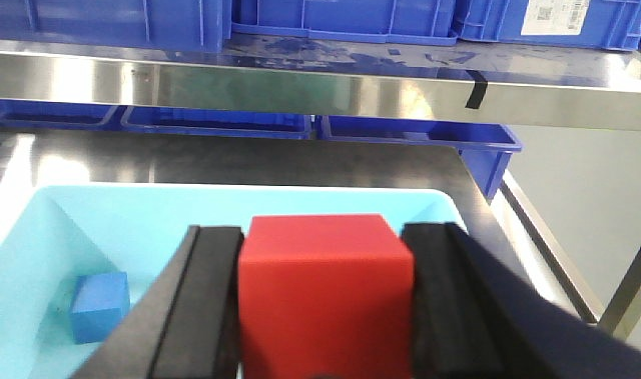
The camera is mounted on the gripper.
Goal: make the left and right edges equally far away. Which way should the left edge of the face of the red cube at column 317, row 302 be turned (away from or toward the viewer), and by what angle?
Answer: Turn it away from the viewer by 6 degrees
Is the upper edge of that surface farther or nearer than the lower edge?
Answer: Nearer
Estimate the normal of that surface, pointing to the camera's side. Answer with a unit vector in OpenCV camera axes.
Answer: x=0.09, y=0.32, z=-0.94
